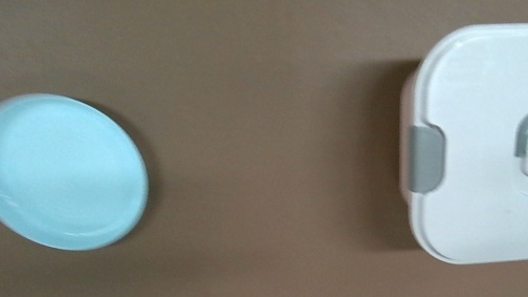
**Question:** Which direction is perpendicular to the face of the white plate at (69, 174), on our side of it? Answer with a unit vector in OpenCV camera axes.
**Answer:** (-0.05, 0.13, -0.99)

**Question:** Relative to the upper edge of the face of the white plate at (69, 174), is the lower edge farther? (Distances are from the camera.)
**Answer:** Yes

